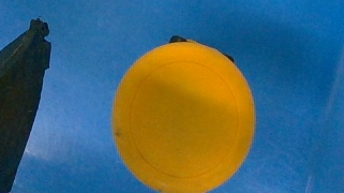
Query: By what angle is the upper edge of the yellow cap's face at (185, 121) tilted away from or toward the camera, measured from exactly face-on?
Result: 7° toward the camera
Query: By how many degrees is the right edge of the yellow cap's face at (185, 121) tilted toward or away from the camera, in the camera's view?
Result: 0°
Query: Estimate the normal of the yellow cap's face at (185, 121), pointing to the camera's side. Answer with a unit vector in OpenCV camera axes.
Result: (-0.04, 0.07, -1.00)
